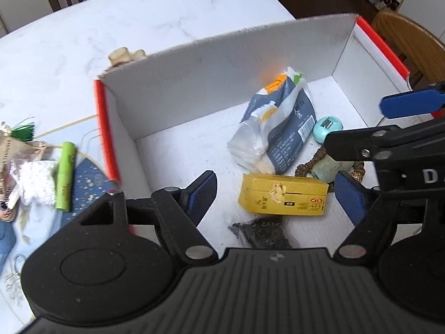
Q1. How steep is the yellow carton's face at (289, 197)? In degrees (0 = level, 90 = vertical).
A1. 25°

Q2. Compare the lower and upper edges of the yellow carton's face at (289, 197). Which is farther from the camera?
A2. Lower

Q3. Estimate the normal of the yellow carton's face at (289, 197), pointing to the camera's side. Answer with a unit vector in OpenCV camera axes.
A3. [-0.05, 0.09, -1.00]

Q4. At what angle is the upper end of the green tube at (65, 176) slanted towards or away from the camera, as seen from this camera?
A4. 18° away

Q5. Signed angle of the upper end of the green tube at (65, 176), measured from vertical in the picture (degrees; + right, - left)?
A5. 5

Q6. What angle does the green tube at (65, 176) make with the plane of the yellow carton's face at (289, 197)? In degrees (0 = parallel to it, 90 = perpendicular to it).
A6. 26°

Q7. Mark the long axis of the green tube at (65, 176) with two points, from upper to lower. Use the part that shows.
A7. (70, 141) and (63, 211)

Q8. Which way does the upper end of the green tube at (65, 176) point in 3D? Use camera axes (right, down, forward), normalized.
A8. [-0.12, -0.92, 0.36]

